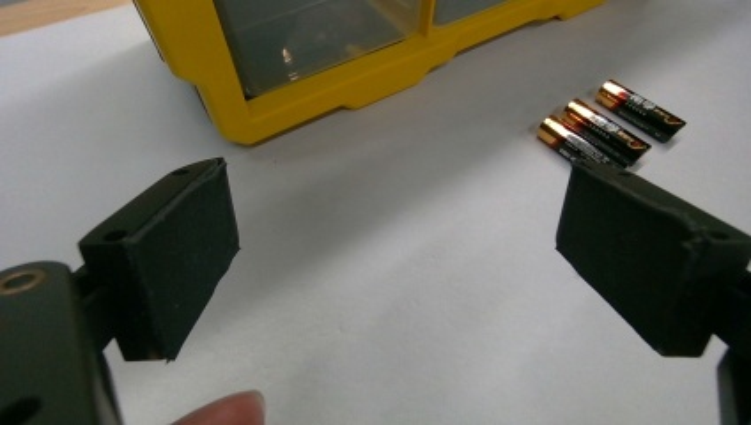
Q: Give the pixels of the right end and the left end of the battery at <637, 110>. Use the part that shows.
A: <676, 133> and <601, 88>
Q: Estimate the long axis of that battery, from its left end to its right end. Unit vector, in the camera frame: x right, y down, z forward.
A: (0.58, 0.66, -0.47)
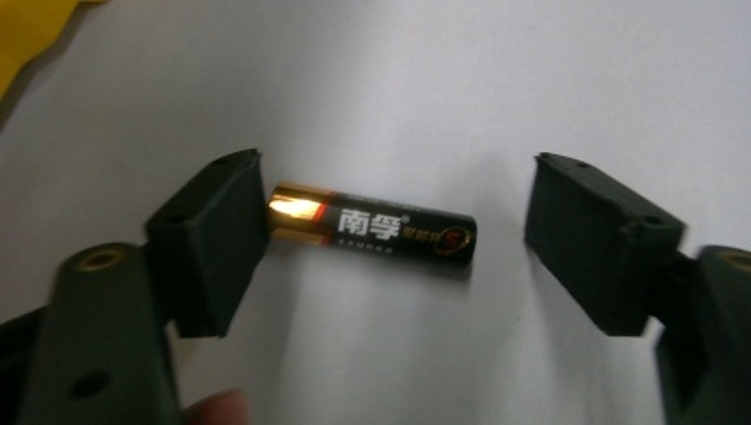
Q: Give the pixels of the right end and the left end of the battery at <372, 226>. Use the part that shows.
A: <475, 244> and <268, 208>
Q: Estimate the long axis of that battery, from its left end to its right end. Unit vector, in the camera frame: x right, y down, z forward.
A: (0.98, 0.17, -0.07)
